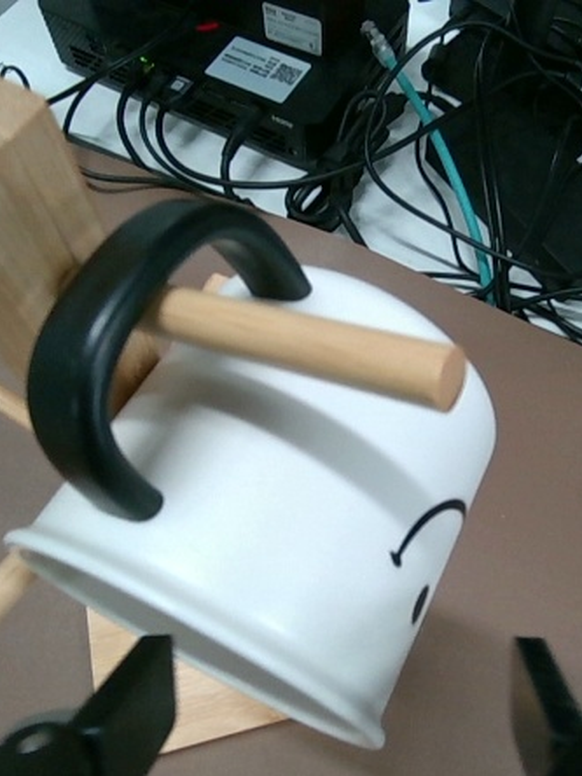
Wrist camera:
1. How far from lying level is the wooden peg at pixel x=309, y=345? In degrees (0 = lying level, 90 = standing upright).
23°
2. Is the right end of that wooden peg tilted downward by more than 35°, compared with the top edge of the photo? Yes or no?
no
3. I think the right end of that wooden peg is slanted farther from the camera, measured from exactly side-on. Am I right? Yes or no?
no
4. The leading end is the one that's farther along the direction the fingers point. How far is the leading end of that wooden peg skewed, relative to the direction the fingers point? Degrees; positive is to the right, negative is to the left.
-59
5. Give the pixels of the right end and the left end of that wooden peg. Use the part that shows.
x=463, y=383 and x=145, y=304
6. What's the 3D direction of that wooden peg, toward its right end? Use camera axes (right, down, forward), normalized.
x=0.76, y=0.22, z=-0.61
